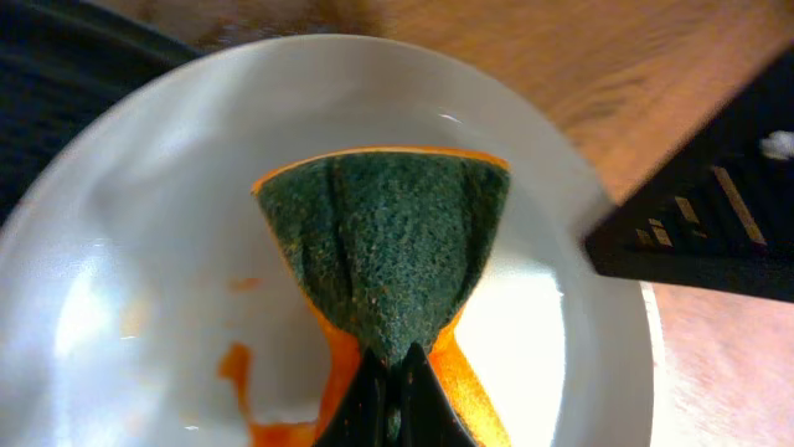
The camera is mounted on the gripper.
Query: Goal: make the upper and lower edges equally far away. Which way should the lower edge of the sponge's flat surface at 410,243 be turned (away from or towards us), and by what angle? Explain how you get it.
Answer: Normal (right, down, forward): (0.12, -0.27, -0.96)
Result: Turn it away from us by 13°
